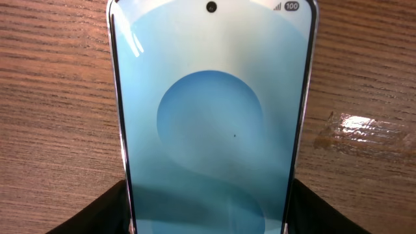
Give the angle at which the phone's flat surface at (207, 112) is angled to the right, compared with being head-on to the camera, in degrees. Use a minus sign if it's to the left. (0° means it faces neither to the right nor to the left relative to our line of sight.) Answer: 1
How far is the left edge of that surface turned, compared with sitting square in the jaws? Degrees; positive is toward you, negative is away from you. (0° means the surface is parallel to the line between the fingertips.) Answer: 2
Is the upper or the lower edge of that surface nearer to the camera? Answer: upper
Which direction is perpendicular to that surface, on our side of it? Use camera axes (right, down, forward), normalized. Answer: [0.02, 0.28, -0.96]
